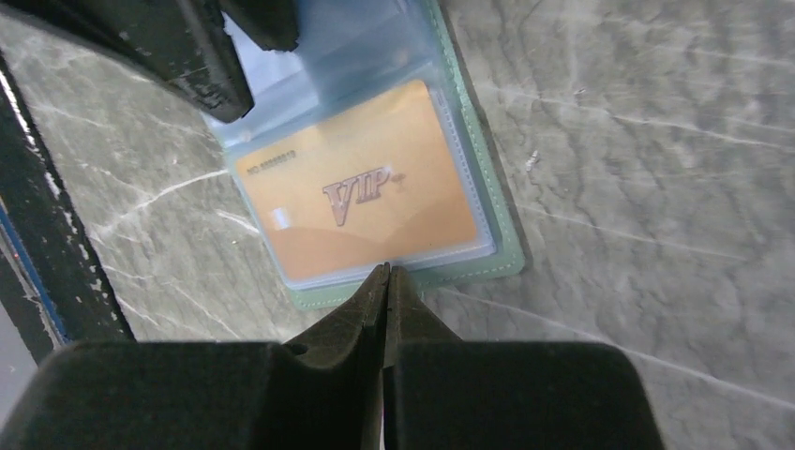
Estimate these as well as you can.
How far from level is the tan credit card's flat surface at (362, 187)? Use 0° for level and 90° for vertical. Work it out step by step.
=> Normal (right, down, forward): (-0.37, 0.34, -0.86)
Up: (-0.37, 0.34, -0.86)
Result: 0 degrees
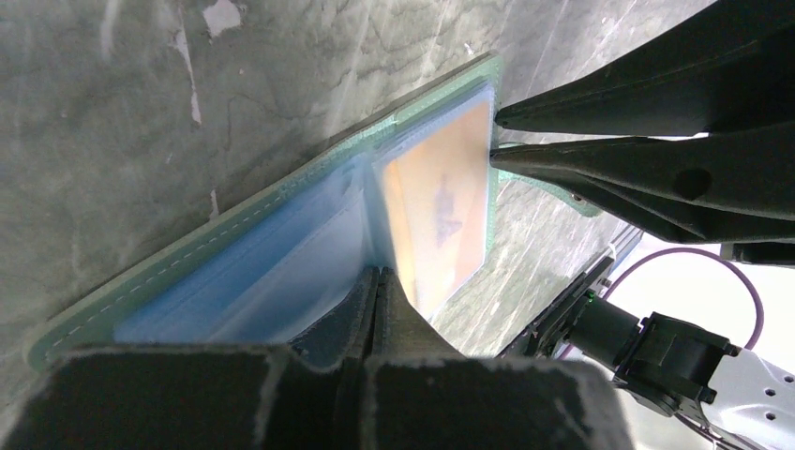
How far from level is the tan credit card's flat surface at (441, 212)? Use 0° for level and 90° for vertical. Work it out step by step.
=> Normal (right, down, forward): (0.72, 0.38, -0.58)
Up: (0.71, 0.42, -0.57)
Result: 2 degrees
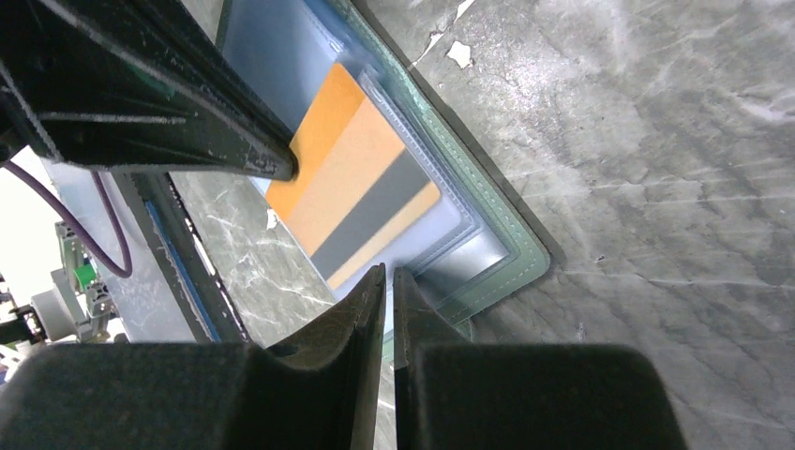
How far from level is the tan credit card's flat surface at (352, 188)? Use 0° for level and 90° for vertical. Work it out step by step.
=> Normal (right, down, forward): (-0.61, 0.37, -0.69)
Up: (-0.67, 0.31, -0.68)
Result: 5 degrees
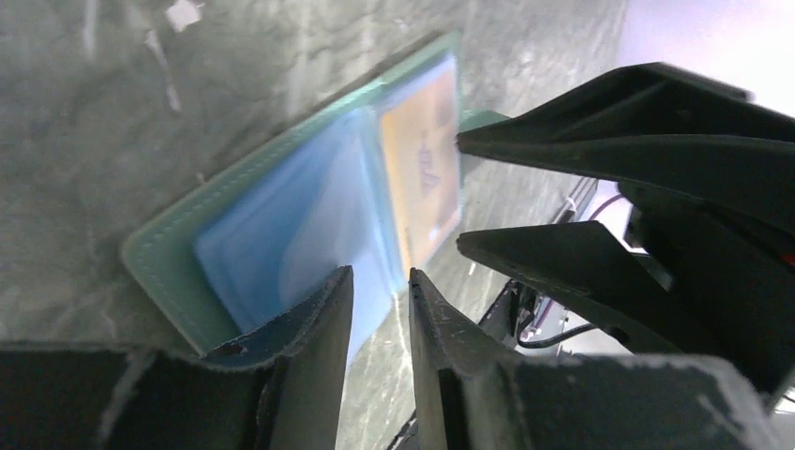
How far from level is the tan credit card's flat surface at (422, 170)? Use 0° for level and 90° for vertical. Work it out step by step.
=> Normal (right, down, forward): (0.82, 0.21, -0.54)
Up: (0.81, 0.27, -0.51)
Result: 4 degrees
